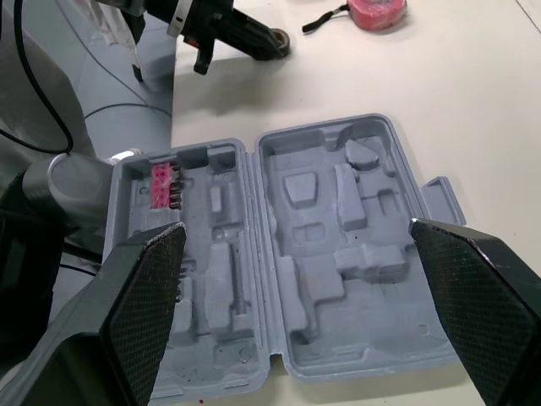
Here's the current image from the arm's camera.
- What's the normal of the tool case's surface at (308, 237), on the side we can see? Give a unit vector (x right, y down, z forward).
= x=-0.11, y=-0.46, z=-0.88
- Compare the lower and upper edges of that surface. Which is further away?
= upper
